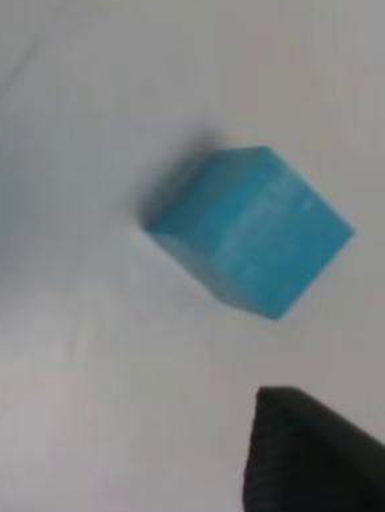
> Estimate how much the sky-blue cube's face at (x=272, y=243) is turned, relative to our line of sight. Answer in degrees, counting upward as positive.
-4
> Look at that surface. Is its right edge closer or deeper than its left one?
deeper
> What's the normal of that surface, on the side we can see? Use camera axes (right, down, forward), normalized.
[0.35, 0.09, -0.93]
